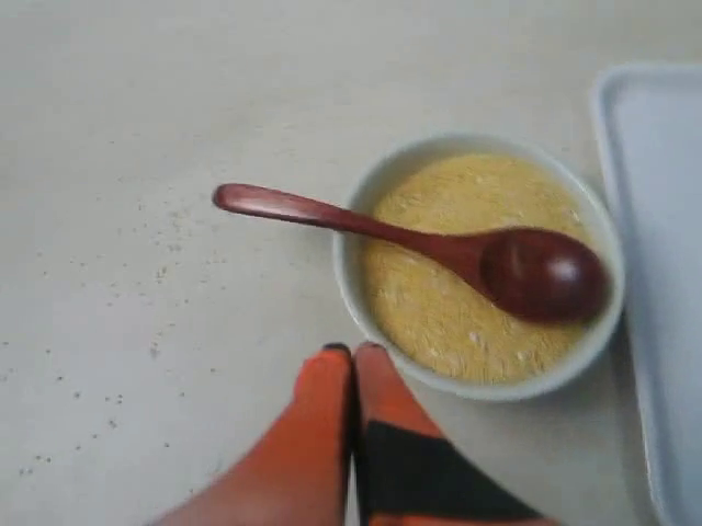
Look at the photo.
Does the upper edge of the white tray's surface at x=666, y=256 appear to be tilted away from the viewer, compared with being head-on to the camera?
Yes
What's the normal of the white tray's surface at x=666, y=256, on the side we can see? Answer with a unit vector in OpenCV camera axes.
[-0.03, -0.36, -0.93]
